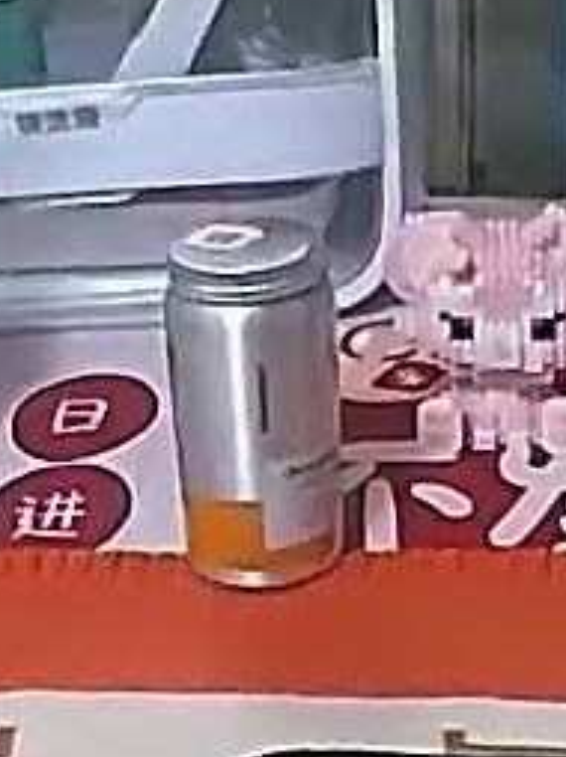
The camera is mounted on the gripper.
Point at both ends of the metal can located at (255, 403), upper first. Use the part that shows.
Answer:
(244, 219) and (267, 588)
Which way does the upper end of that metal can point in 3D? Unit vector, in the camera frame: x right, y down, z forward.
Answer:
[-0.05, -0.92, -0.39]
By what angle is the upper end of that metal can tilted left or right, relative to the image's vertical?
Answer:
left by 4°
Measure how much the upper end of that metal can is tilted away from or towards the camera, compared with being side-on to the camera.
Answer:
towards by 24°
